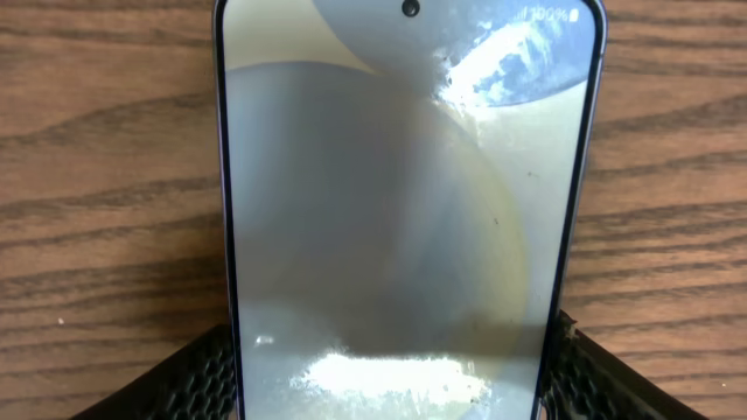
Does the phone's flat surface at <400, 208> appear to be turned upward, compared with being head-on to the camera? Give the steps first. Normal (right, down, forward): [0.01, 0.25, -0.97]
Result: No
